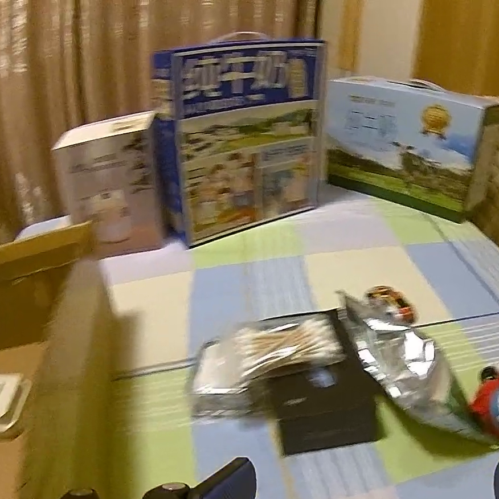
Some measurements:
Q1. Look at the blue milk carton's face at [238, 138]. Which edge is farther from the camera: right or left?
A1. the right edge

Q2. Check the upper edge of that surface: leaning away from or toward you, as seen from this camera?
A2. toward me

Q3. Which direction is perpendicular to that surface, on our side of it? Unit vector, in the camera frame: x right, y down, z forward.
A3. [0.48, 0.39, -0.79]

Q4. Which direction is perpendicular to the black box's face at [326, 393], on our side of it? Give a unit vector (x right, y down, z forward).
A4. [-0.07, -0.86, -0.50]

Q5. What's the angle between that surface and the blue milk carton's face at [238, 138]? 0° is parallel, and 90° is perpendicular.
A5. 89 degrees

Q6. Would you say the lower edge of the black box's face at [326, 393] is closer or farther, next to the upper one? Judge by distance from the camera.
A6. closer

